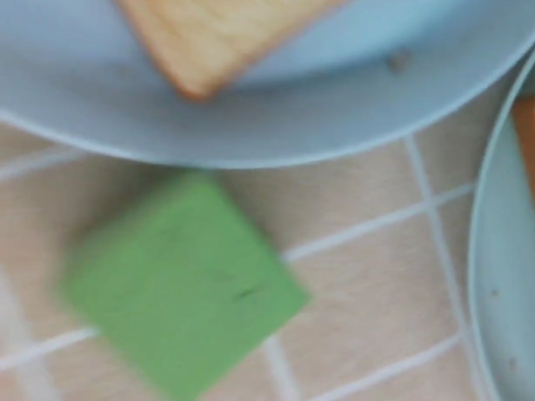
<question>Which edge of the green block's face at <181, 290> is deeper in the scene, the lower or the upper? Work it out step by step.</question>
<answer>Normal (right, down, forward): (0.12, 0.23, -0.97)
Result: Lower.</answer>
